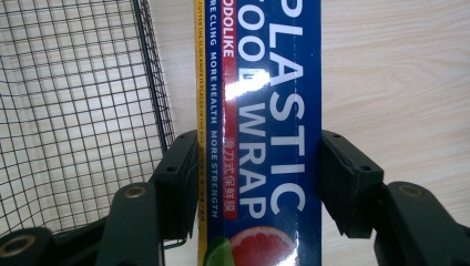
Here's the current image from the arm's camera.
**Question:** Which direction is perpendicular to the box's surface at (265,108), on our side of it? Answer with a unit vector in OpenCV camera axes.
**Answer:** x=0.20, y=-0.05, z=-0.98

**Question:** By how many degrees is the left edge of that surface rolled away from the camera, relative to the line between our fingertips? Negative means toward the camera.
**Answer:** -12

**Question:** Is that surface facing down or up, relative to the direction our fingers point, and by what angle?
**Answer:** 20 degrees up

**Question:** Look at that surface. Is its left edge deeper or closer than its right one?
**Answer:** Closer

